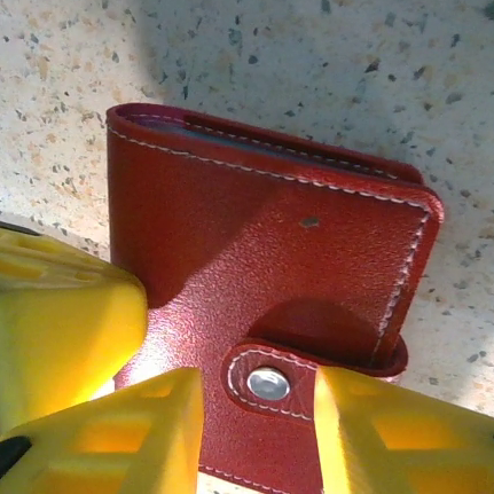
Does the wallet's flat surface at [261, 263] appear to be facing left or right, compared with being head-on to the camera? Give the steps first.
Normal (right, down, forward): (-0.27, 0.45, -0.85)
Result: left
